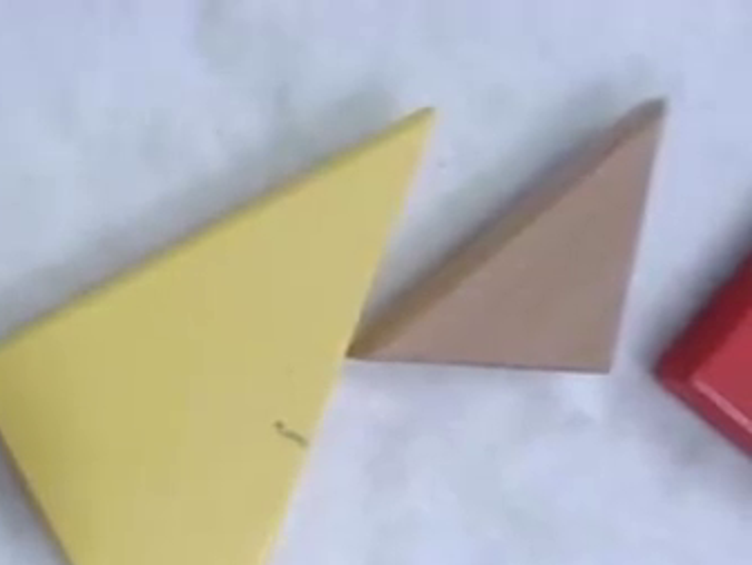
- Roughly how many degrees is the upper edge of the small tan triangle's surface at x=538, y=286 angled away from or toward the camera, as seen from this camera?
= Toward the camera by 4°.
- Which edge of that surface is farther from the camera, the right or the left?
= The right edge.
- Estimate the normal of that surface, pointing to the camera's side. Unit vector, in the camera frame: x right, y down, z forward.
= [0.30, 0.05, -0.95]
